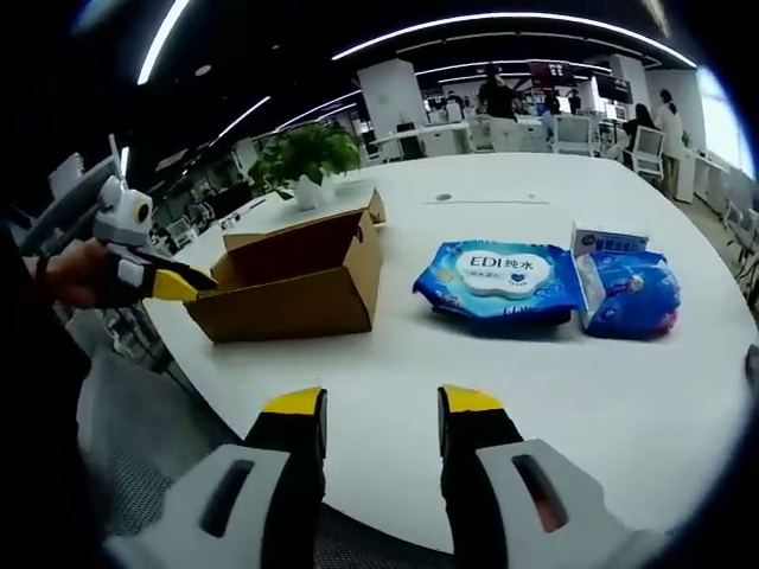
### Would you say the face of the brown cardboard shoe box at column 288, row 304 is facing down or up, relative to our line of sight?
down

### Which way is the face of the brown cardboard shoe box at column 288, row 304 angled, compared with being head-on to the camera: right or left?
left

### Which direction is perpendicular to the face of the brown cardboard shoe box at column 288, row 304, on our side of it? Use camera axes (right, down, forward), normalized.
(-0.08, 0.60, -0.79)

